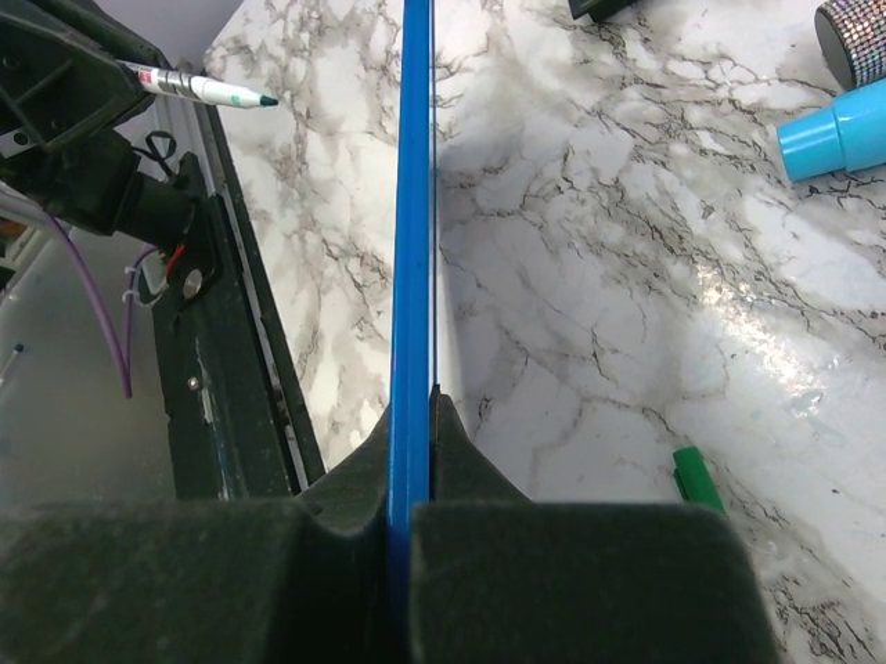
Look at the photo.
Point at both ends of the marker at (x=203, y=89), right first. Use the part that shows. (x=277, y=104) and (x=119, y=73)
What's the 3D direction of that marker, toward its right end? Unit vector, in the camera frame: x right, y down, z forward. (0.87, 0.31, -0.39)
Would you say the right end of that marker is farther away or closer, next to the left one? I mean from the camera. closer
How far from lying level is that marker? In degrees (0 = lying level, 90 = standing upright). 16°
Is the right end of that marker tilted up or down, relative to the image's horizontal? down
